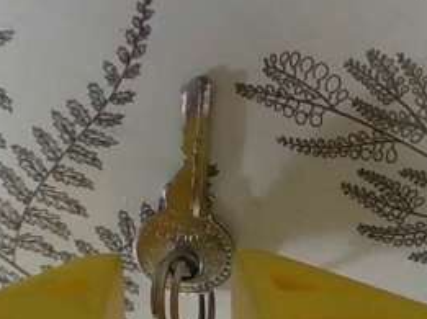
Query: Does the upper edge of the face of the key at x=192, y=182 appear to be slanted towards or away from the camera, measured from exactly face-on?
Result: towards the camera
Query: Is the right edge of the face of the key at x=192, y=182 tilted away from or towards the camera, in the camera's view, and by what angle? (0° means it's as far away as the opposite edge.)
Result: 3 deg towards the camera
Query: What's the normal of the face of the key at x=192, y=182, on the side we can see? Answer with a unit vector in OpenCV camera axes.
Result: [-0.03, 0.28, -0.96]
